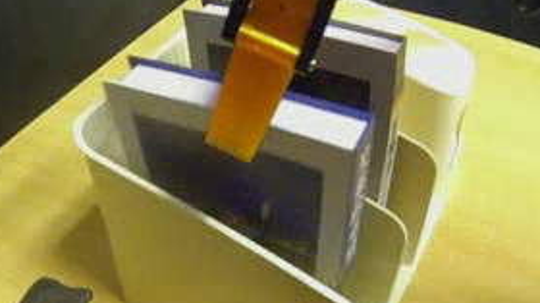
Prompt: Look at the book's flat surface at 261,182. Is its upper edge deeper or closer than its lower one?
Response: closer

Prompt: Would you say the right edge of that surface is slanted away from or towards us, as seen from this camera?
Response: towards us

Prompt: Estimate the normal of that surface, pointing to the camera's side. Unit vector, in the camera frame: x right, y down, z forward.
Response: [-0.43, 0.58, -0.69]

